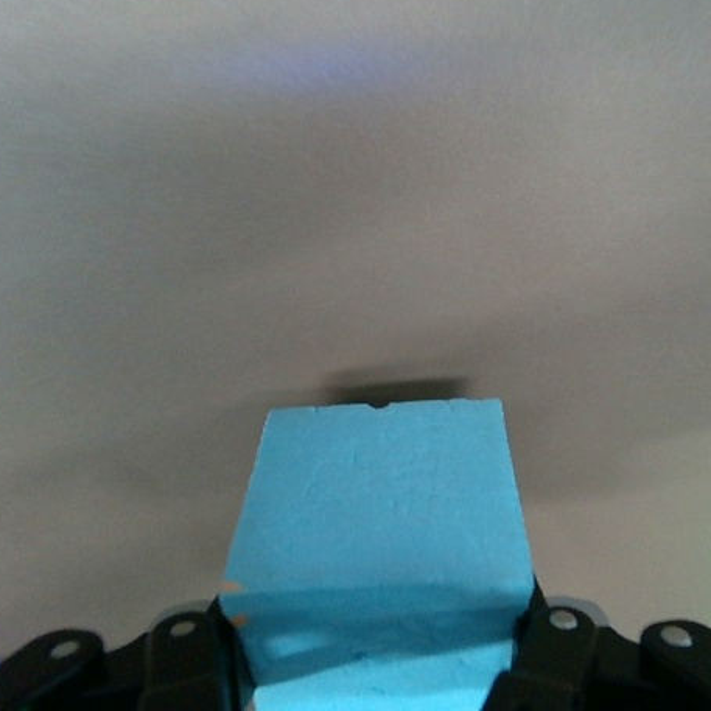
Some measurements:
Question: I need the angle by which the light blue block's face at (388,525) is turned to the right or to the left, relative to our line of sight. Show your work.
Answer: Normal (right, down, forward): [-0.08, -0.82, -0.57]
Result: 4° left.

